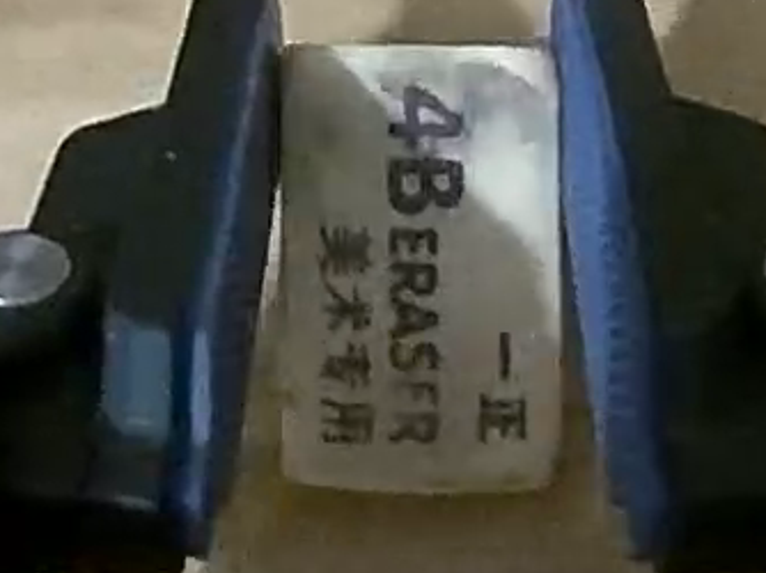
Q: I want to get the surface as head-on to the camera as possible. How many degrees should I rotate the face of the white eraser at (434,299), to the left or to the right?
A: Turn it 6° left.
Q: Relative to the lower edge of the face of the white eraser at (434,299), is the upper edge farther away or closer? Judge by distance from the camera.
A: Closer.
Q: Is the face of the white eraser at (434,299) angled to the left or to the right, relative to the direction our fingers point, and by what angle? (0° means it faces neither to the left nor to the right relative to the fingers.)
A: 6° right.
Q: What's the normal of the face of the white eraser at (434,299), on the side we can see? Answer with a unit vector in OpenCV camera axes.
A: [0.07, 0.13, -0.99]
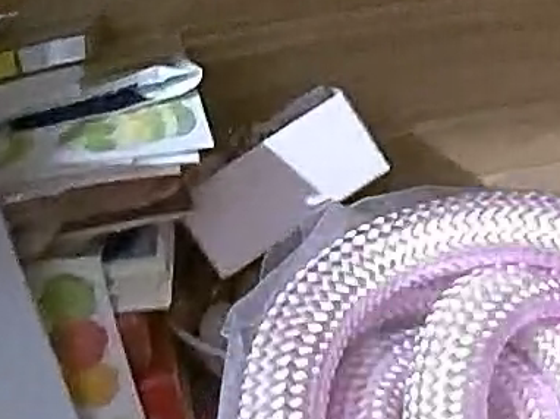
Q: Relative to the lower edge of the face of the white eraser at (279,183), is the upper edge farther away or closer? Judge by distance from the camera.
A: Closer.
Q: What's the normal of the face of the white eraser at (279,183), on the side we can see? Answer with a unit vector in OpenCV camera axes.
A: [0.05, 0.22, -0.97]
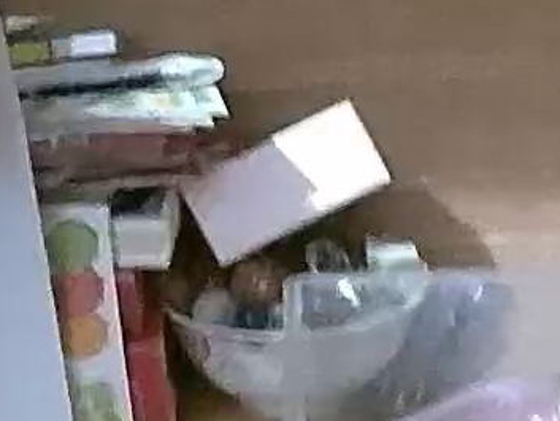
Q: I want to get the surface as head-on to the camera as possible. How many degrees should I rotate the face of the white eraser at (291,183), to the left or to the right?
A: Turn it 1° left.
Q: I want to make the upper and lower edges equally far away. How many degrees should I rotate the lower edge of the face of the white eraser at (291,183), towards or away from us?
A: Turn it 1° away from us.
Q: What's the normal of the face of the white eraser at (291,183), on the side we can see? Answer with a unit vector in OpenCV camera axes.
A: [0.00, 0.01, -1.00]
